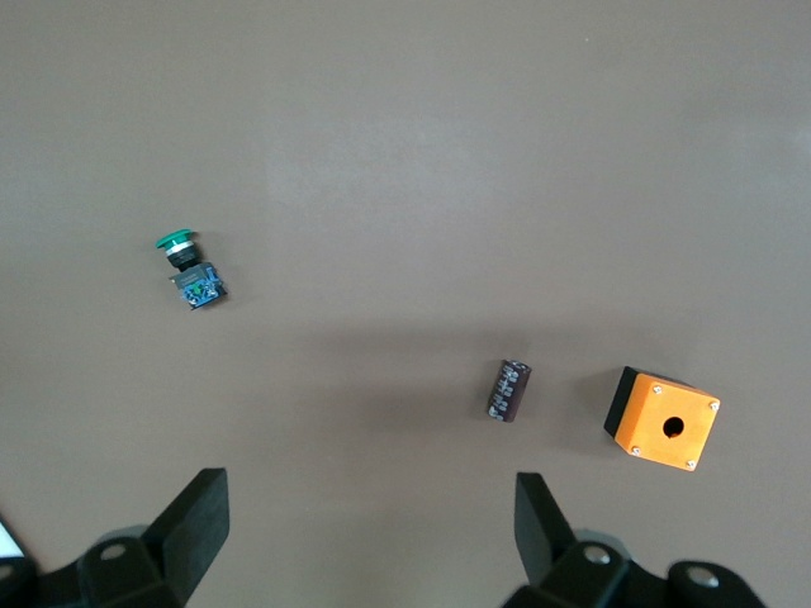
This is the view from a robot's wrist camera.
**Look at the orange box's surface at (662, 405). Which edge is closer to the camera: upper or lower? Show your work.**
Normal (right, down, forward): [-0.02, 0.10, -0.99]
Result: The upper edge.

